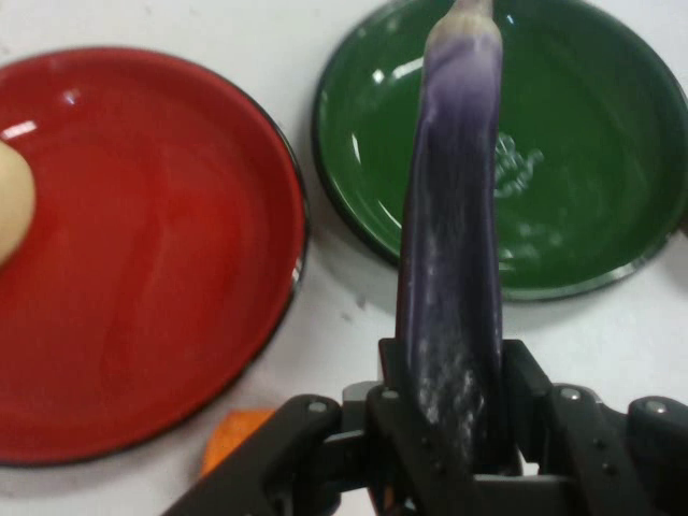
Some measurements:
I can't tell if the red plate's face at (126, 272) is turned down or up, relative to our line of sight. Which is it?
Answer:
up
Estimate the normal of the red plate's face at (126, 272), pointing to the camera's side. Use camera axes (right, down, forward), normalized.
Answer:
x=0.02, y=-0.37, z=-0.93
